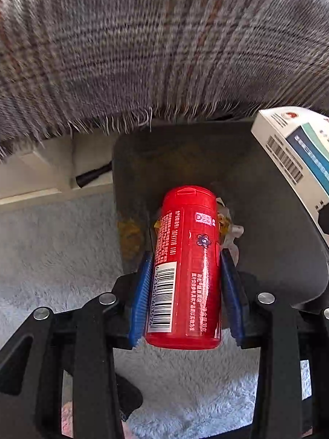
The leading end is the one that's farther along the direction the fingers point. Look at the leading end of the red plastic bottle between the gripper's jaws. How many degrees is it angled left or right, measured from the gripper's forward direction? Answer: 4° right
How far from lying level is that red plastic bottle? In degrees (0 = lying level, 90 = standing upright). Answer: 31°
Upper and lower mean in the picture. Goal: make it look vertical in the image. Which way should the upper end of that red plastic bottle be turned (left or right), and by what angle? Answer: turn it 4° left
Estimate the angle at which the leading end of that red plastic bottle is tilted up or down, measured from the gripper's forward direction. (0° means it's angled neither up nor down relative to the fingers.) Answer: 30° up
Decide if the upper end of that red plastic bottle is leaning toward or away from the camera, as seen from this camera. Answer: away
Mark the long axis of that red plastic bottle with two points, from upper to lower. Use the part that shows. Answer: column 192, row 185 and column 180, row 349
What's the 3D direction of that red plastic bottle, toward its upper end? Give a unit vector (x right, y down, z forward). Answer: (0.13, -0.77, 0.63)
